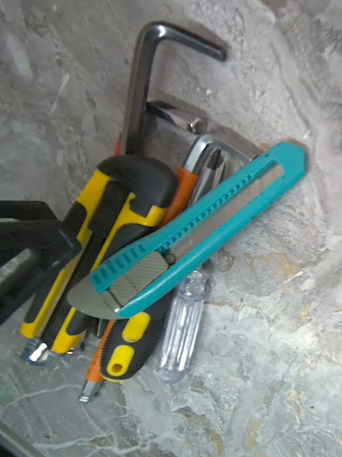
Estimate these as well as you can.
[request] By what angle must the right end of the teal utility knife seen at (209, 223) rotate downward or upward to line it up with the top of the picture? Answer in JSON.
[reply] {"turn": "down", "degrees": 38}
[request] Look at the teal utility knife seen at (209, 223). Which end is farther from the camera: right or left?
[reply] Left
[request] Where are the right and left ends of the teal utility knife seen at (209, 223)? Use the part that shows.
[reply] (303, 151) and (86, 317)
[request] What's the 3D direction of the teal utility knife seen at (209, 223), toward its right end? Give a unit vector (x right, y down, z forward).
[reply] (0.69, -0.62, -0.37)
